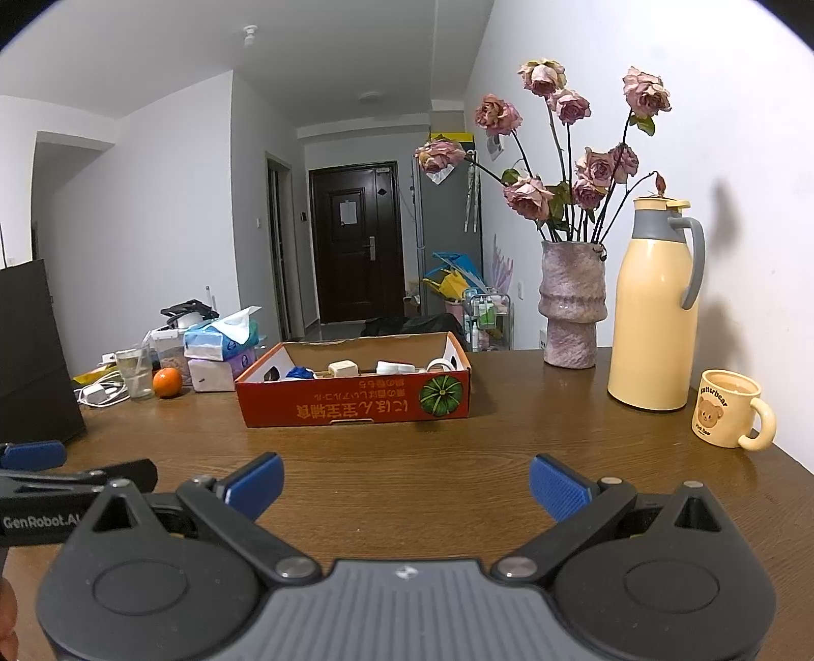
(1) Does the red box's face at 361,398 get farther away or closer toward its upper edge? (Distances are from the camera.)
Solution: Closer.
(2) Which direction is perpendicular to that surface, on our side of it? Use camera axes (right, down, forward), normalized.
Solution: (0.02, 0.27, -0.96)
